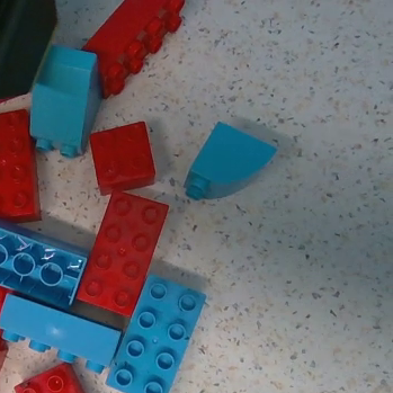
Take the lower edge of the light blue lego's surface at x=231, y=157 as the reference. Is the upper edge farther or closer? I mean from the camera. farther
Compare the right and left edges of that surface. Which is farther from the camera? right
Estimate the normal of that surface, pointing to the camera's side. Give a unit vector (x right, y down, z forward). (0.11, -0.23, -0.97)
